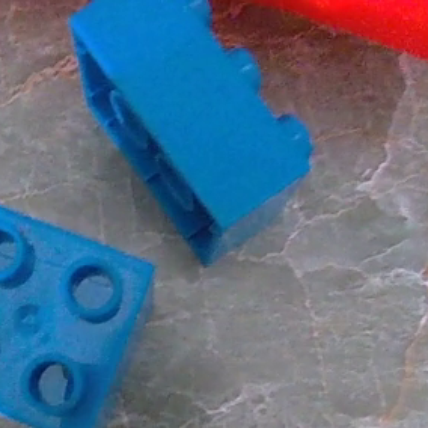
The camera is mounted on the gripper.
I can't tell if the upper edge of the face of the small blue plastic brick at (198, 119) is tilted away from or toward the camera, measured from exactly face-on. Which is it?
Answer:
Away.
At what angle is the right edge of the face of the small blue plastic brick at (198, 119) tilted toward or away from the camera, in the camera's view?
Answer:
4° away.
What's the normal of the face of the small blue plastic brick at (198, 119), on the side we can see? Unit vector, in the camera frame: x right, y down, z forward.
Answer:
x=0.10, y=-0.30, z=-0.95
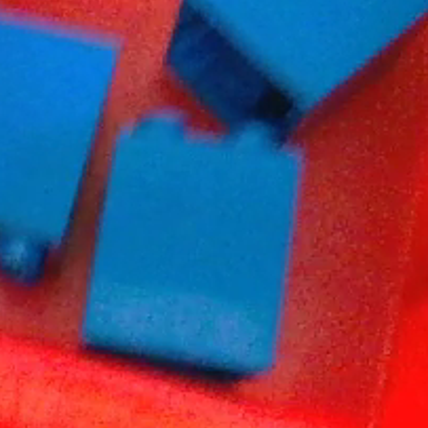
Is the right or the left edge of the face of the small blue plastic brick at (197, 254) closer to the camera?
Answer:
Left.
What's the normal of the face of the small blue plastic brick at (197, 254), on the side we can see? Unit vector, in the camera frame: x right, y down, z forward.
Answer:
x=0.16, y=-0.27, z=-0.95
